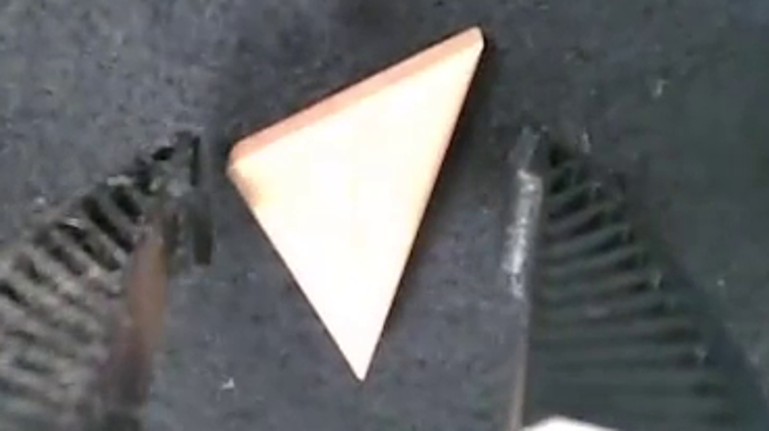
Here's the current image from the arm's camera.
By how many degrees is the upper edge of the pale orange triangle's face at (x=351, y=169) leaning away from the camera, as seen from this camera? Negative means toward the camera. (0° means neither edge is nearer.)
-22
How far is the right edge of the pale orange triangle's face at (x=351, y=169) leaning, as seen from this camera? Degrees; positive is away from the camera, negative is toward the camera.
-5
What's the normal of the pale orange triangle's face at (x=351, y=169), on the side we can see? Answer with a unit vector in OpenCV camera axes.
[-0.05, 0.41, -0.91]
